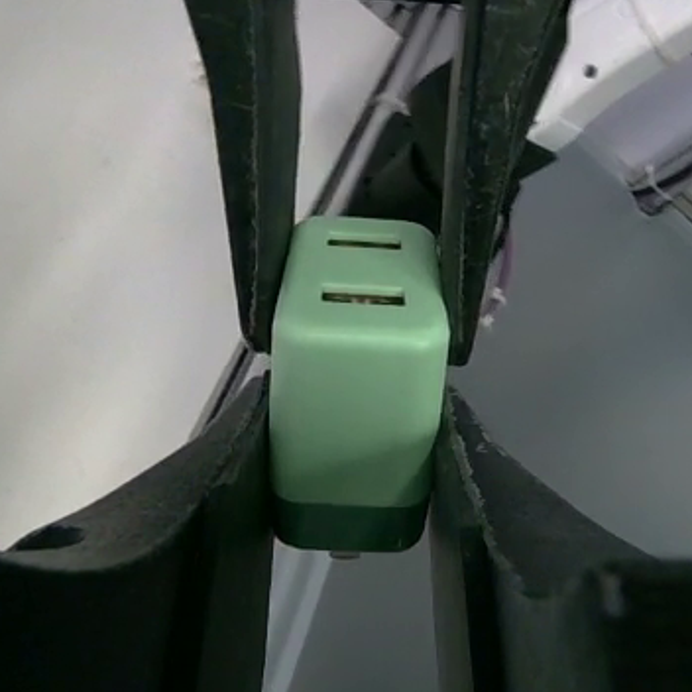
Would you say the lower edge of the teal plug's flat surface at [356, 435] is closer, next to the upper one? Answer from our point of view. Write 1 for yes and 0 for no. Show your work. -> Normal (right, down, forward): (-0.07, 0.48, -0.88)
Result: 0
